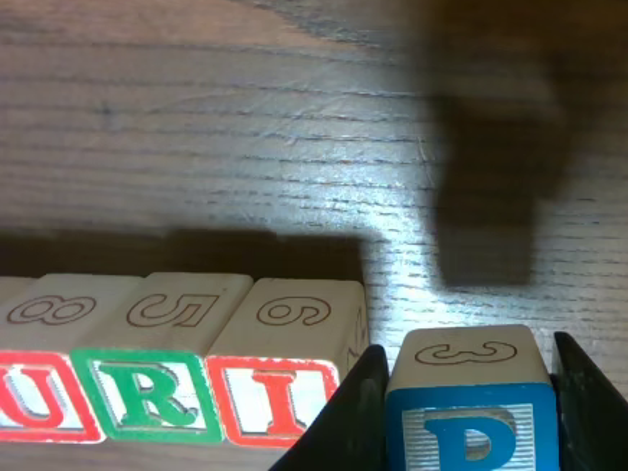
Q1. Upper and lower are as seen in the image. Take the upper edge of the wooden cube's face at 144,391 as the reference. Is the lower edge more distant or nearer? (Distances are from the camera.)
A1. More distant

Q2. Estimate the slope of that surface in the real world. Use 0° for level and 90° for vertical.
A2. 1°

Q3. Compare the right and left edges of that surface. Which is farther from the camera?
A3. Left

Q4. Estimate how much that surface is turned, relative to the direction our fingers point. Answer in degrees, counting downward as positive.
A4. 0

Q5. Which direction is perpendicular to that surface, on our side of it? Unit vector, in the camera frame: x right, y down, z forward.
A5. x=-0.29, y=0.47, z=-0.83

